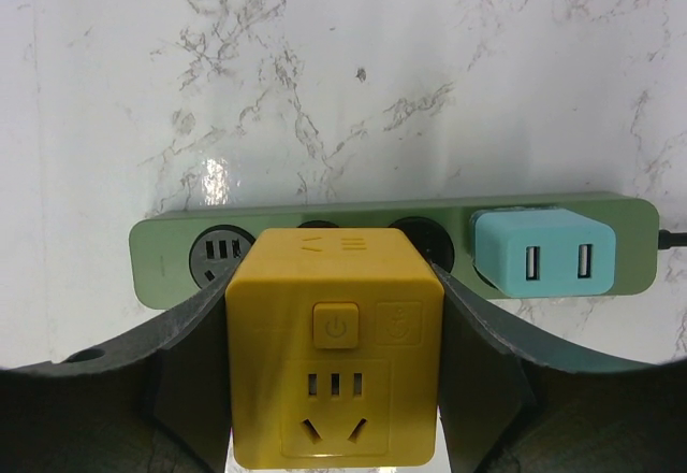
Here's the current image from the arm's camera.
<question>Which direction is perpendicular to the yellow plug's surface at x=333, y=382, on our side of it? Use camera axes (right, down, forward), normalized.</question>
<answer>x=0.05, y=0.12, z=-0.99</answer>
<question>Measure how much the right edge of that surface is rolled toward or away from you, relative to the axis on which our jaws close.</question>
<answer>away by 3 degrees</answer>
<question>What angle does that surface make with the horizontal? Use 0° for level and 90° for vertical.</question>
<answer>7 degrees</answer>
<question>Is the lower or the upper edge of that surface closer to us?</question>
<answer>upper</answer>
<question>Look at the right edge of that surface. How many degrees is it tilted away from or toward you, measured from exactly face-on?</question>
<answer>away by 2 degrees</answer>
